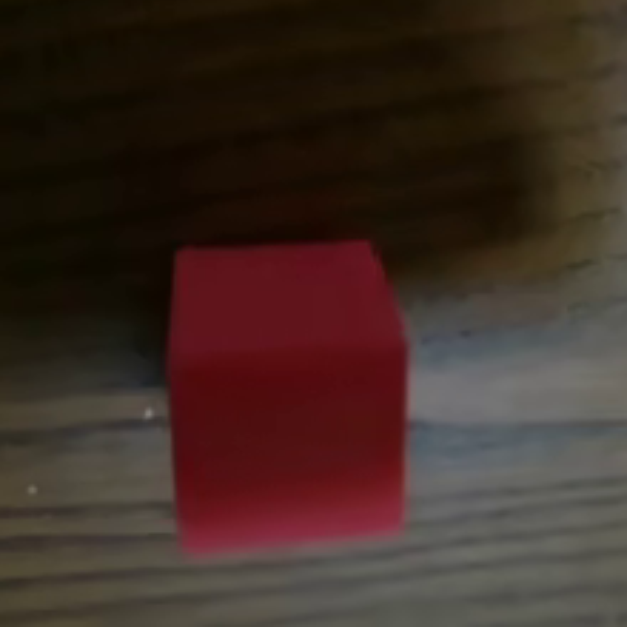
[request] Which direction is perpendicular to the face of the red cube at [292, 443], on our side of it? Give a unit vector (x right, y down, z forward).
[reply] [0.11, 0.37, -0.92]
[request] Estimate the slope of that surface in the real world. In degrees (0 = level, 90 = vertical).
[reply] 5°
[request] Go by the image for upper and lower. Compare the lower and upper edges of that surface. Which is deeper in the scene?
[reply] lower
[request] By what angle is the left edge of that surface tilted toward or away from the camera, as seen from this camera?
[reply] toward by 6°
